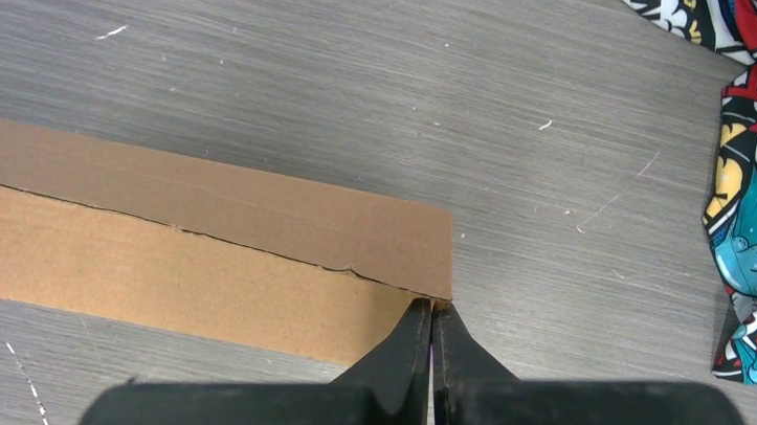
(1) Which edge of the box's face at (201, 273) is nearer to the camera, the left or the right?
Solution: the right edge
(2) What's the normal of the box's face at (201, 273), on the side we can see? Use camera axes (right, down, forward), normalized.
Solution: (-0.10, 0.04, -0.99)
